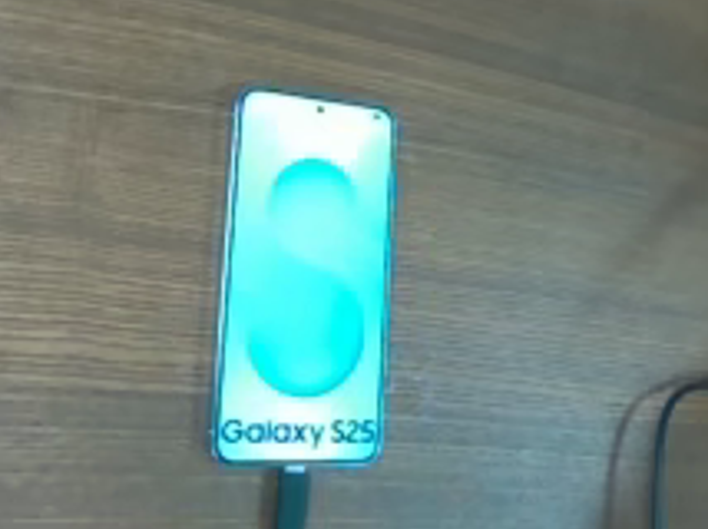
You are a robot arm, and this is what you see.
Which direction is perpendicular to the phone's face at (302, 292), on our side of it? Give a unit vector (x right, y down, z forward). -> (0.42, -0.05, -0.91)
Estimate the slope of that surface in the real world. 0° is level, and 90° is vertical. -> 2°.
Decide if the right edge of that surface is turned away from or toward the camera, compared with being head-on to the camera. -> Away.
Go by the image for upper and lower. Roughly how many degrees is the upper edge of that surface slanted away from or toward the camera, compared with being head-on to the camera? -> 1° away.
